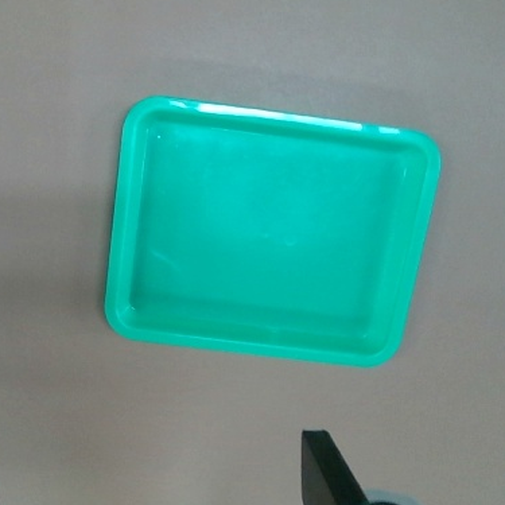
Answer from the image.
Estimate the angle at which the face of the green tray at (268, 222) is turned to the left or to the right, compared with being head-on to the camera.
Right by 9 degrees
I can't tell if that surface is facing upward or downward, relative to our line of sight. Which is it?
Down
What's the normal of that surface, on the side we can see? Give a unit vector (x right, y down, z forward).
(0.12, 0.22, -0.97)
